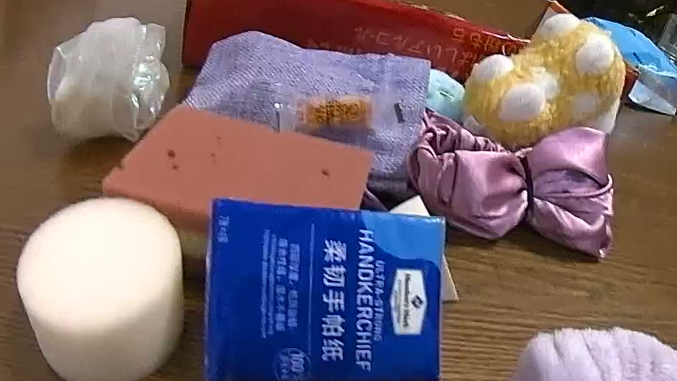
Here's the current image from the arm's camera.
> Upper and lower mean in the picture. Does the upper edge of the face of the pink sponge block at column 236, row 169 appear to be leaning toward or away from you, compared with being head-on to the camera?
Away
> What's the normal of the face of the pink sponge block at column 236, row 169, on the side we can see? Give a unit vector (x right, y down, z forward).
[0.17, -0.80, -0.57]
